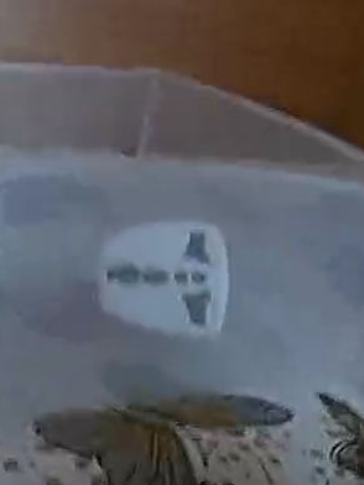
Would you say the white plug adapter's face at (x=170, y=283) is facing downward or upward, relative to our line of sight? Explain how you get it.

Normal (right, down, forward): [0.52, 0.47, -0.71]
Result: downward

